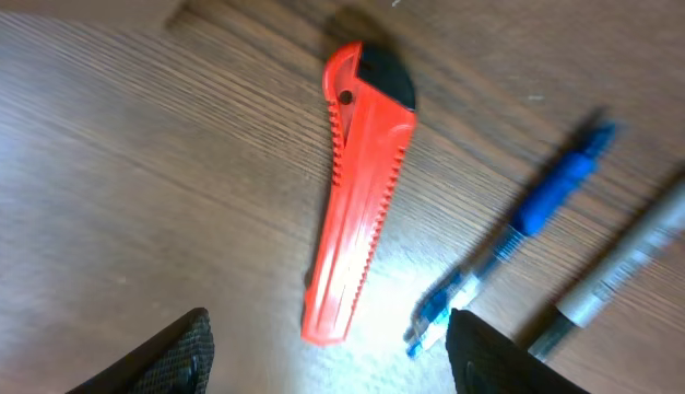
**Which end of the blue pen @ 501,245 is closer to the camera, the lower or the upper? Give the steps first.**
Ends: upper 616,124; lower 402,349
Axis, lower to upper (right, down, forward): [0.53, -0.77, -0.35]
Result: Upper

